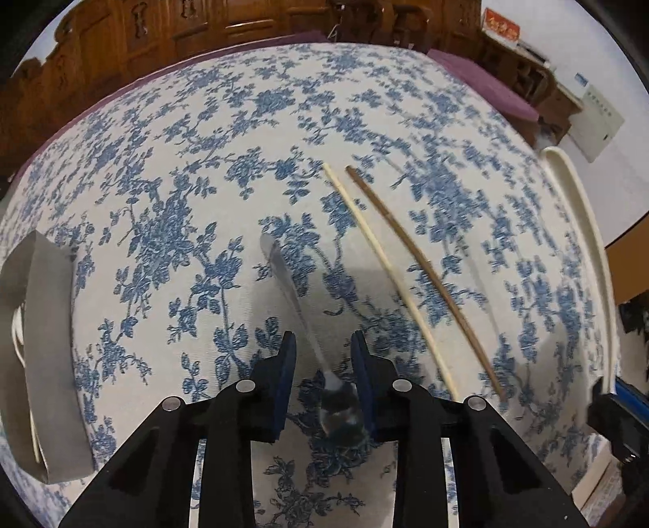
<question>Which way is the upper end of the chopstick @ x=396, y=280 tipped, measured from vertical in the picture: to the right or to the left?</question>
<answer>Left</answer>
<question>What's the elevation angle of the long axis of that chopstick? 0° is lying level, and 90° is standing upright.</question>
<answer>1°</answer>
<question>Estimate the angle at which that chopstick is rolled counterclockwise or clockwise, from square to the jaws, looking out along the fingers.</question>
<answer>CCW by 30°</answer>
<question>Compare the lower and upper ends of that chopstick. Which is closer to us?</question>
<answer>Lower</answer>
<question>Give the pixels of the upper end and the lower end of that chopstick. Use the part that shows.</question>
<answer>x=322, y=164 and x=458, y=401</answer>
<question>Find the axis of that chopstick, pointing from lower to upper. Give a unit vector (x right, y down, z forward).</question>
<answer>x=-0.43, y=-0.83, z=0.35</answer>
